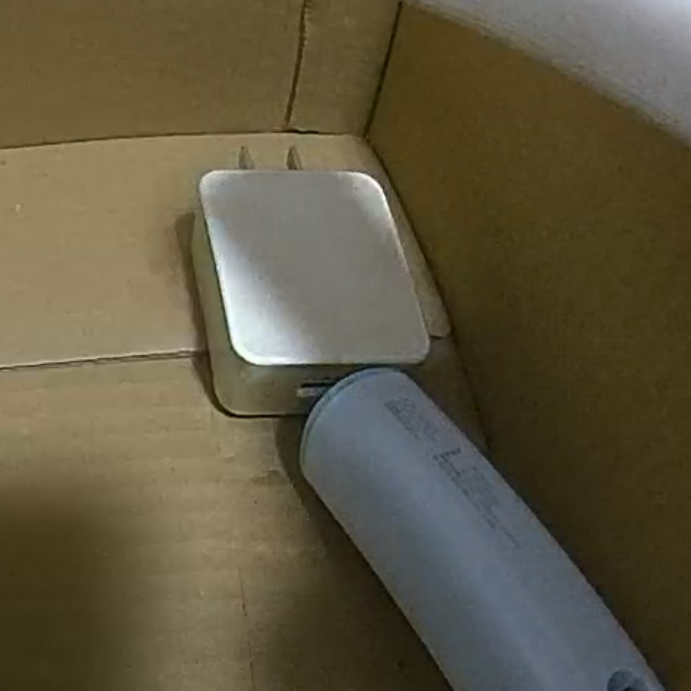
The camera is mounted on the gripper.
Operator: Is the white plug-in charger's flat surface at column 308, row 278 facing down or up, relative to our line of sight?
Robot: Up
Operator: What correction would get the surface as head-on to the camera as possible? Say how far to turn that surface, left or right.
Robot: Turn it left by 15°
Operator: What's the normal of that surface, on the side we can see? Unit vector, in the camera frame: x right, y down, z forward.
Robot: [0.27, -0.48, -0.84]
